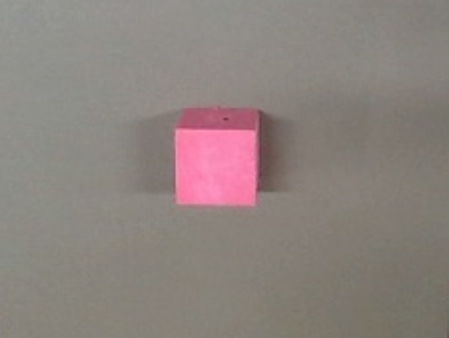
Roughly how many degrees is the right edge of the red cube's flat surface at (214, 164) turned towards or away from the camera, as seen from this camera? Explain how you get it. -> Normal (right, down, forward): x=-0.09, y=0.32, z=-0.94
Result: Towards by 6 deg.
